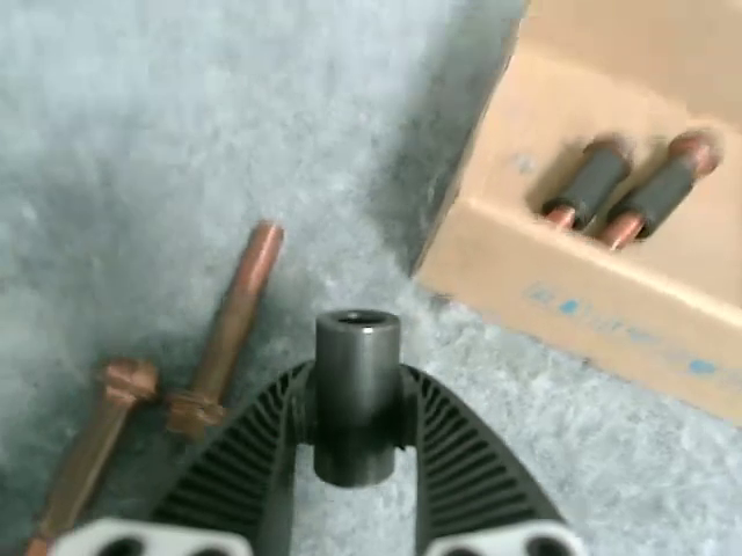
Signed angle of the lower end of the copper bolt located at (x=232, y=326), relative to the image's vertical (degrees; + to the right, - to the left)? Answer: -23
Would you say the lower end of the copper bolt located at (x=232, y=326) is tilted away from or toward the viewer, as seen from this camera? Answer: toward
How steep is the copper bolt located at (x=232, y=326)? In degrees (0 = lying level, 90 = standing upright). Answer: 5 degrees
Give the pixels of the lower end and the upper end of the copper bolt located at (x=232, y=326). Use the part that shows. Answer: (x=184, y=437) and (x=276, y=223)
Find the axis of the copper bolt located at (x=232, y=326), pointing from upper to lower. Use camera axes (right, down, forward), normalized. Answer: (-0.23, 0.82, -0.52)
